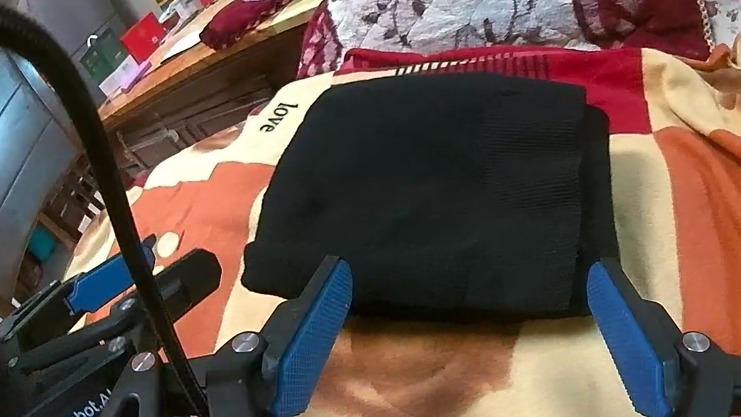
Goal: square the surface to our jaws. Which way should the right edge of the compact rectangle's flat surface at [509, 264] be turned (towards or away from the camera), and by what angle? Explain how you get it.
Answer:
Normal (right, down, forward): (-0.44, -0.36, -0.82)
Line between the fingertips: (0.97, 0.02, -0.23)
Result: Turn it away from the camera by 14 deg
